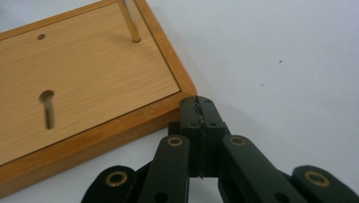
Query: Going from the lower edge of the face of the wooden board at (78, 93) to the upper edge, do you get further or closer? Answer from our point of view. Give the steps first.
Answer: Normal (right, down, forward): [-0.03, -0.43, -0.90]
Result: further
